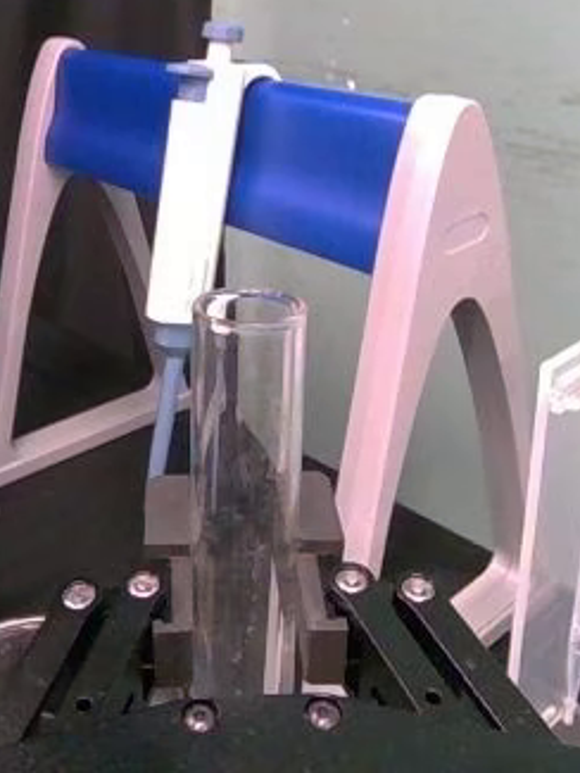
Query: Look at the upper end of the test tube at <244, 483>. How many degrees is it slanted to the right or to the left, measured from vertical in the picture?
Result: 1° to the right
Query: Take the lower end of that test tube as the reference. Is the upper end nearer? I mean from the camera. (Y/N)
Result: Y
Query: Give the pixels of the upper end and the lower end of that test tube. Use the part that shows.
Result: <246, 291> and <242, 697>
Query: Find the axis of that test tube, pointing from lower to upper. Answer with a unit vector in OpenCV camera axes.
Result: [0.03, -0.93, -0.35]
